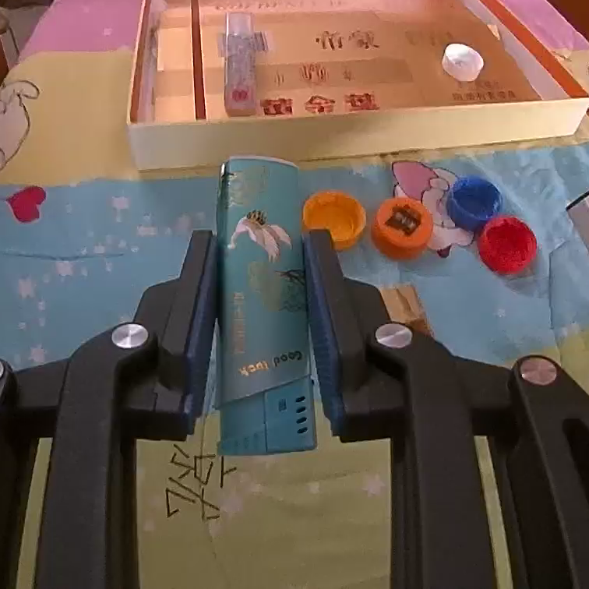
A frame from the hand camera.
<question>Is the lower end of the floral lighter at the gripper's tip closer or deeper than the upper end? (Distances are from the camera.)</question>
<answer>Closer</answer>
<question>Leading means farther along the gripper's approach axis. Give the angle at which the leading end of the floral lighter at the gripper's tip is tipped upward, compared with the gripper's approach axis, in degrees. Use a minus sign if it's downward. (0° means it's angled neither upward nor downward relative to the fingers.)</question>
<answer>42</answer>
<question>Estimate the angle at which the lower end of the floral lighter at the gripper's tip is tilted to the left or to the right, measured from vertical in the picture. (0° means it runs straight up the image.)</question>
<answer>Right by 2 degrees</answer>
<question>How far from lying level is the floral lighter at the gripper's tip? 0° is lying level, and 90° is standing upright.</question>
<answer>16 degrees</answer>
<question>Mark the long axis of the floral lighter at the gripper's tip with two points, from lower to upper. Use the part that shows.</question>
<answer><268, 453> and <258, 156></answer>
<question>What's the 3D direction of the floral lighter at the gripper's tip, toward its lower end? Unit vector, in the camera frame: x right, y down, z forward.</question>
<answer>x=0.05, y=0.98, z=-0.20</answer>
